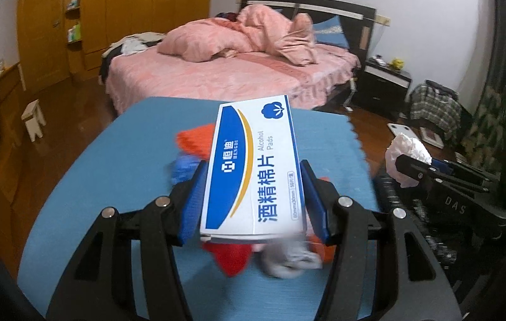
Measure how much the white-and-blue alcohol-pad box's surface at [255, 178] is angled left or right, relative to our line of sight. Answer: left by 9°
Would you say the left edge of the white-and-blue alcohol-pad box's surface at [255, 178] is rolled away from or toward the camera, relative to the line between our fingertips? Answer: away
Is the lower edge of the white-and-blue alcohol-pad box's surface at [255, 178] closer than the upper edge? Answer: yes
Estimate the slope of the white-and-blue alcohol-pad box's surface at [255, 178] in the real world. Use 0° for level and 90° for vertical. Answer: 20°
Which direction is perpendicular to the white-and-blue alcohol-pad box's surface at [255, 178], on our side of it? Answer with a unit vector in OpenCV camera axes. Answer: (-0.15, -0.51, -0.84)
